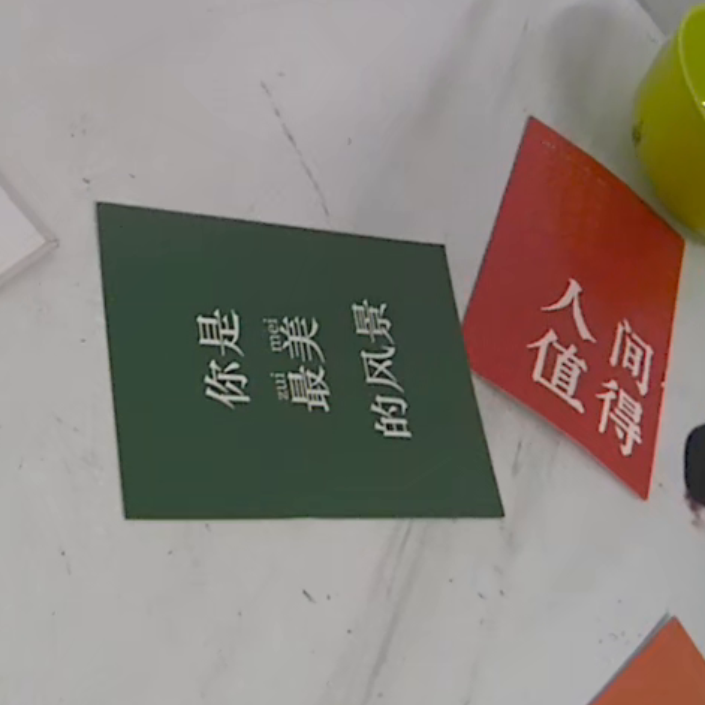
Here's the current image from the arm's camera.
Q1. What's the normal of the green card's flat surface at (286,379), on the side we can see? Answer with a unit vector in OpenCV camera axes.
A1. [0.55, -0.41, -0.73]

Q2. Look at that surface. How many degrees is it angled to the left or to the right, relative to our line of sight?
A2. 33 degrees to the right.

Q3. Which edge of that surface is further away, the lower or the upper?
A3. The upper edge.

